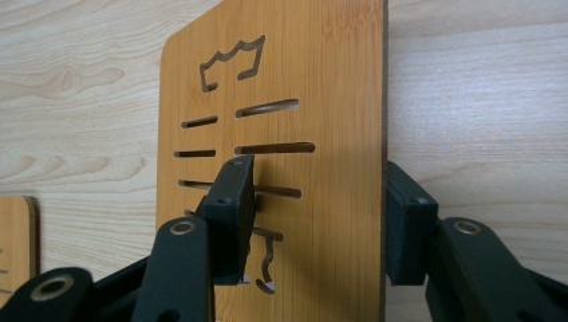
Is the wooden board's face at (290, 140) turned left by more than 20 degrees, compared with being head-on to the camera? Yes.
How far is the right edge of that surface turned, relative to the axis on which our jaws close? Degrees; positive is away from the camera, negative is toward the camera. -39
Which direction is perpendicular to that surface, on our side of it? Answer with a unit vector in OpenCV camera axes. x=-0.62, y=-0.05, z=-0.78
